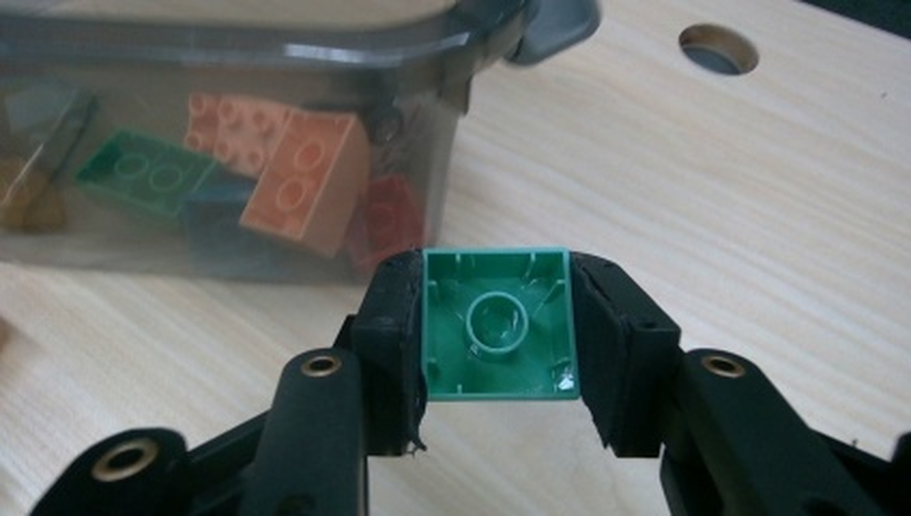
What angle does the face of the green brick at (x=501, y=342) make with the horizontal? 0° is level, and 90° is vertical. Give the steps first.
Normal (right, down, forward): [-0.03, -0.42, -0.91]
Up: [0.05, -0.48, -0.87]
Result: 6 degrees.
